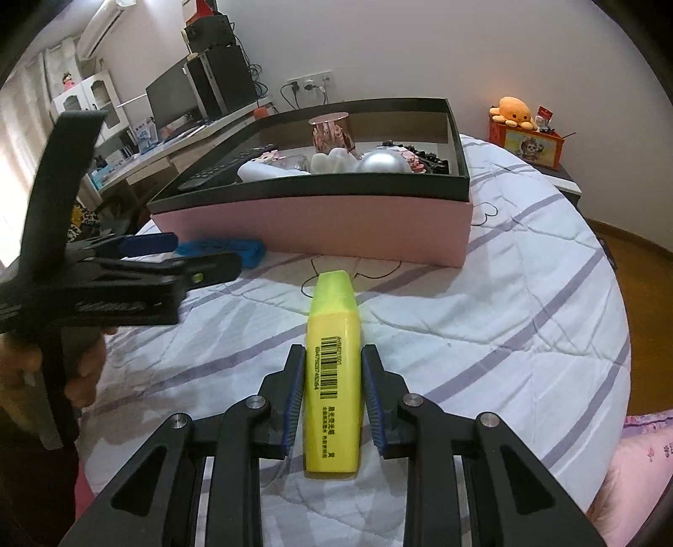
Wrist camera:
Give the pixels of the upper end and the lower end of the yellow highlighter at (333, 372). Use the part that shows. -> (334, 270) and (331, 472)
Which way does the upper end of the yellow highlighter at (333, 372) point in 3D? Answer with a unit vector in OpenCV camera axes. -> [0.01, -0.78, 0.62]
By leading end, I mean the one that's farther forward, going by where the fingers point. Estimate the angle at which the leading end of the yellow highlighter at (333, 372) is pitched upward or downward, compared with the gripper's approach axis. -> 40 degrees up
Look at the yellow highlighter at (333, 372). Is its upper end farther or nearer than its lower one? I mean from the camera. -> farther
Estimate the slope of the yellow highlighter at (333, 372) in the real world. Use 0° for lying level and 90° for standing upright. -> 5 degrees
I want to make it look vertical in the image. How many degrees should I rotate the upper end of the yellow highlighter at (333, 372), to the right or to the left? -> turn it 1 degree left
